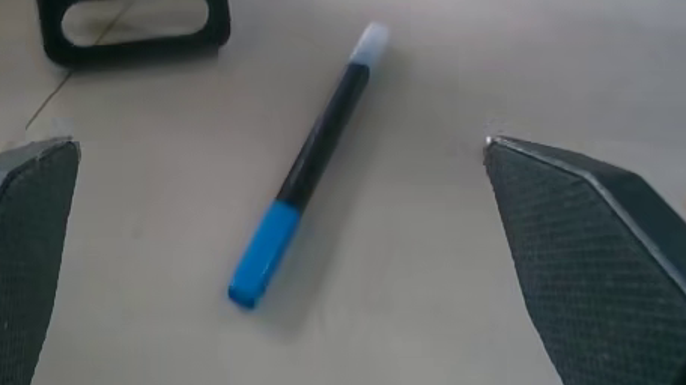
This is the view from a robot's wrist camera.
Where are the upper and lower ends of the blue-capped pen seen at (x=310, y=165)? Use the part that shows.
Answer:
(x=383, y=25) and (x=236, y=304)
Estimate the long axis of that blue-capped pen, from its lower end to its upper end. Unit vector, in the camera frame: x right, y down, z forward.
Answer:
x=0.31, y=-0.68, z=0.66
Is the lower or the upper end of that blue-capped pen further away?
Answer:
Upper.
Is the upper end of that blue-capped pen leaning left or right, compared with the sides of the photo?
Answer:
Right.
